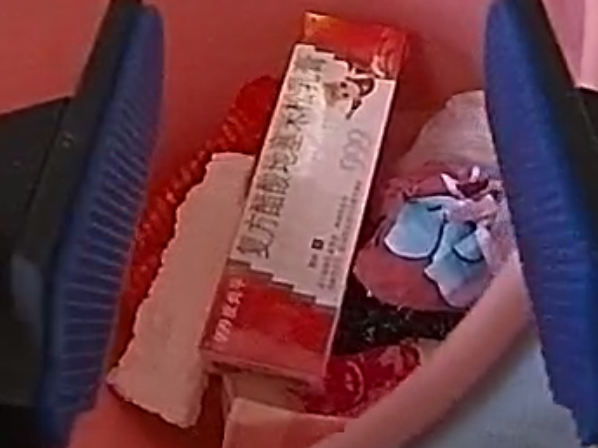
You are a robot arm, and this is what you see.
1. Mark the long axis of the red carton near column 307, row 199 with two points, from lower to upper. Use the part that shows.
column 255, row 378 and column 356, row 18
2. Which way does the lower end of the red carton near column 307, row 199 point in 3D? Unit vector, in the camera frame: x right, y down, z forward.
x=-0.25, y=0.91, z=-0.34
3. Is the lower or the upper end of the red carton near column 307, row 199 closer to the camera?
the lower end
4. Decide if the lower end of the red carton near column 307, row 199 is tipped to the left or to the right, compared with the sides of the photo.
to the left
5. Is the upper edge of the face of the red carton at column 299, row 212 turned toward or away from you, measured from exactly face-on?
away from me
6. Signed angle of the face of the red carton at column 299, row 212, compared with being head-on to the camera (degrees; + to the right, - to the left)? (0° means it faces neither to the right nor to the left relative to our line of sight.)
-4
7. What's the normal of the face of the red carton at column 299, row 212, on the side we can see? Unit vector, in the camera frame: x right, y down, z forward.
x=-0.07, y=-0.36, z=-0.93
